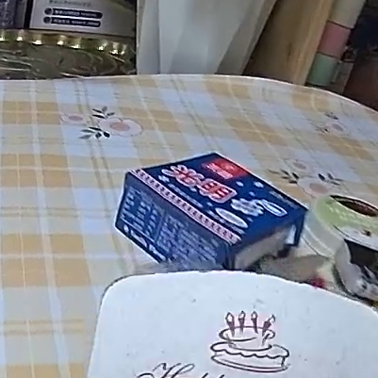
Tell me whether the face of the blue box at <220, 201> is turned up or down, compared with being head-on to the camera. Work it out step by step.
Normal (right, down, forward): (0.21, -0.86, -0.46)
Result: Up
